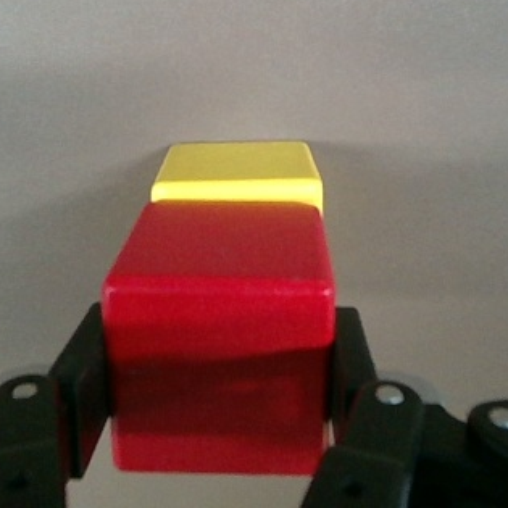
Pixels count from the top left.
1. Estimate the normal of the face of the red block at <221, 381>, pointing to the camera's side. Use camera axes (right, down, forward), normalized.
[-0.02, 0.39, -0.92]
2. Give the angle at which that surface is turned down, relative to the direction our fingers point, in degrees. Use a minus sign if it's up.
6
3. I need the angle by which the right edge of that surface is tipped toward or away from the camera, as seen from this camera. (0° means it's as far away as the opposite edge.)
toward the camera by 5°
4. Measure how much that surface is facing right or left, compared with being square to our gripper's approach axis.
left by 1°
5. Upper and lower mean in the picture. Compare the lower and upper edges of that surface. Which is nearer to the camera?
the upper edge
